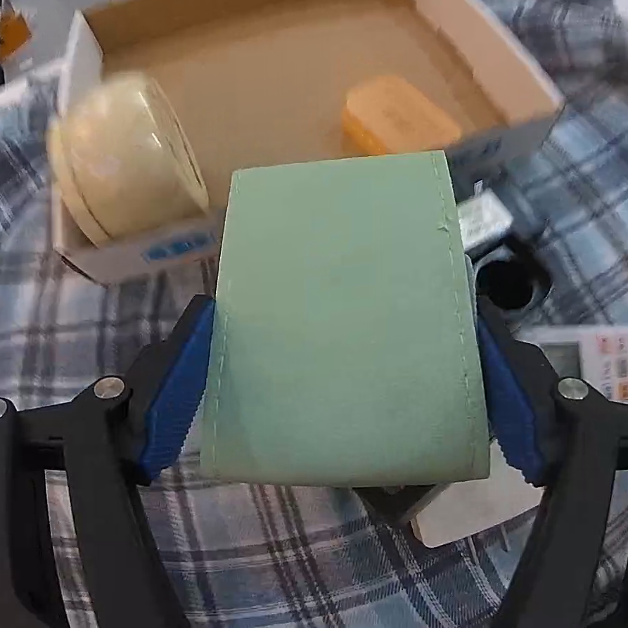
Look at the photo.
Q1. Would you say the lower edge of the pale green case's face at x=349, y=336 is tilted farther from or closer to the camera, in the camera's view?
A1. closer

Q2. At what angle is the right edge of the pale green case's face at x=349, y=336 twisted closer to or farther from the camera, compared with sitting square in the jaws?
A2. closer by 8°

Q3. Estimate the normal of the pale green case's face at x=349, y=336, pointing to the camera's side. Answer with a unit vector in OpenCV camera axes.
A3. [-0.19, -0.34, -0.92]

